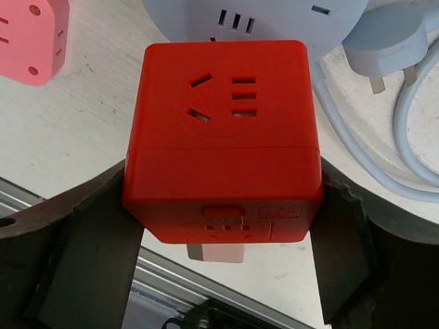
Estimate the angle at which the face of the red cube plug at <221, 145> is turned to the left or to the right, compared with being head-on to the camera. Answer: 5 degrees to the left.
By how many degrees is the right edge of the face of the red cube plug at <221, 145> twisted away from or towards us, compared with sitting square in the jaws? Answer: 1 degree towards us.
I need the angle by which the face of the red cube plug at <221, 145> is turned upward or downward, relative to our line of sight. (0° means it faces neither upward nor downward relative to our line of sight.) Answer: 25 degrees upward.
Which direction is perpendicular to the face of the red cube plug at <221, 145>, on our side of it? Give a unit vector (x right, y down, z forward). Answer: (-0.08, -0.38, -0.92)
